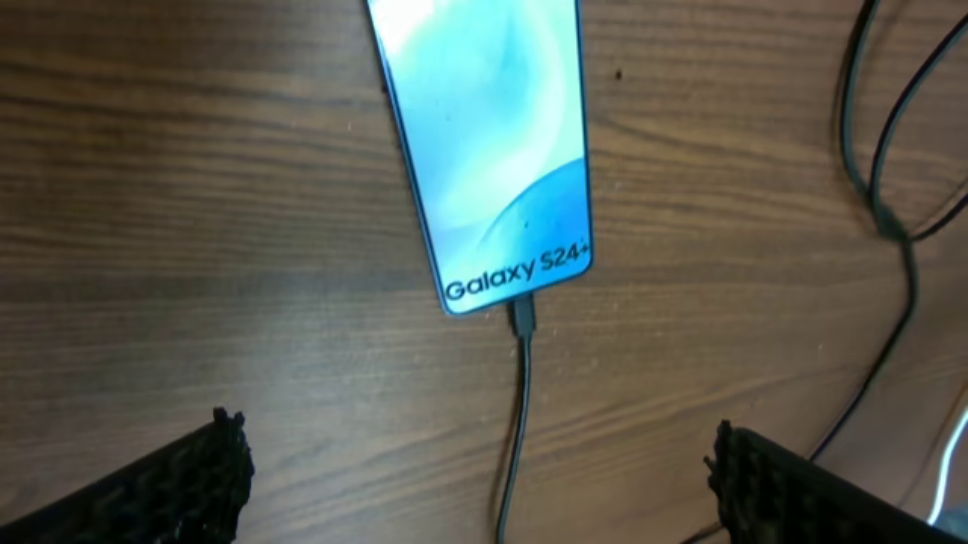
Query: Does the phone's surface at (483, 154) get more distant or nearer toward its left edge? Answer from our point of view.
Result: Nearer.
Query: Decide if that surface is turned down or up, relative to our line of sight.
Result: Down.
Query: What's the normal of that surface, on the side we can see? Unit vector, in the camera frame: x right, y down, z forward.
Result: x=0.31, y=0.43, z=-0.85
